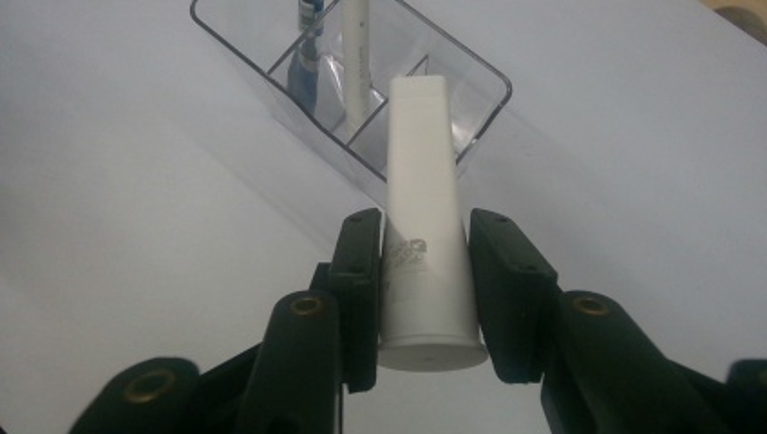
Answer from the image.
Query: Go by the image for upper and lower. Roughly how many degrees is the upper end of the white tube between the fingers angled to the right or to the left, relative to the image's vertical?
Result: 3 degrees to the left
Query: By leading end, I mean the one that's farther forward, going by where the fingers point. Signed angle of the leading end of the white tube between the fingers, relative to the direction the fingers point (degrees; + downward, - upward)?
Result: -40
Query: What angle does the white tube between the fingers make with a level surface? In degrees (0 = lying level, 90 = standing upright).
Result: 23 degrees
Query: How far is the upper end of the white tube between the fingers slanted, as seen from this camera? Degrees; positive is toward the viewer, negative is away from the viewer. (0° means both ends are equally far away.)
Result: -36
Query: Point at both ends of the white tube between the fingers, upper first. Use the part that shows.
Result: 416,76 and 433,371
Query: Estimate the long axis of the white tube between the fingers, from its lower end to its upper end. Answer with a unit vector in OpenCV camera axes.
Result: x=0.01, y=-0.84, z=0.54
